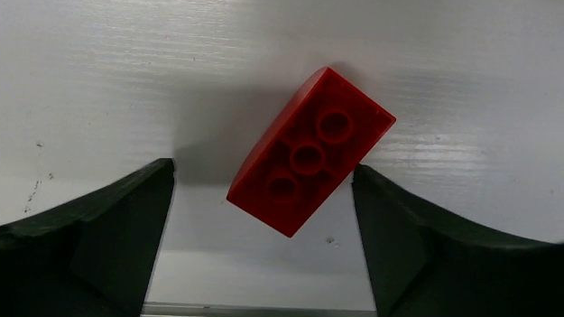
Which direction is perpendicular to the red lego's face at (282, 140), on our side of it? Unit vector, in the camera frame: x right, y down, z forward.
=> (0.04, 0.43, -0.90)
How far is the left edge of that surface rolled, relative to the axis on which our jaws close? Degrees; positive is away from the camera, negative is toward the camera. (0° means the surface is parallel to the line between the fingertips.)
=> -2
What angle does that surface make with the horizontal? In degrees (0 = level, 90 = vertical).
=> 2 deg
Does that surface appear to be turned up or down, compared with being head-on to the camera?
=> Down
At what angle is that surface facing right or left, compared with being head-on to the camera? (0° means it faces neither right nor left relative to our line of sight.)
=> Right by 3 deg
